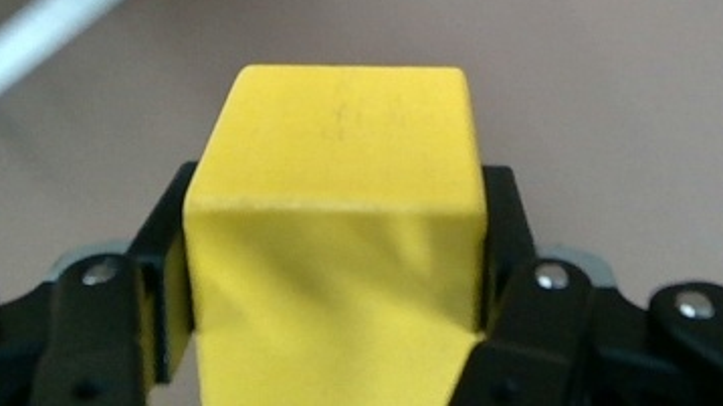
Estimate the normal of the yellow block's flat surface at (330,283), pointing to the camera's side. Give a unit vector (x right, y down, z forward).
x=-0.01, y=0.65, z=-0.76
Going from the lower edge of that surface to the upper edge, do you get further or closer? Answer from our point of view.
closer
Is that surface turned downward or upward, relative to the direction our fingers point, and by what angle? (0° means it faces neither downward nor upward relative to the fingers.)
14° down
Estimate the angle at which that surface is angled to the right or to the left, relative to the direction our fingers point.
1° right
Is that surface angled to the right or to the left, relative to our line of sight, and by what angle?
3° left
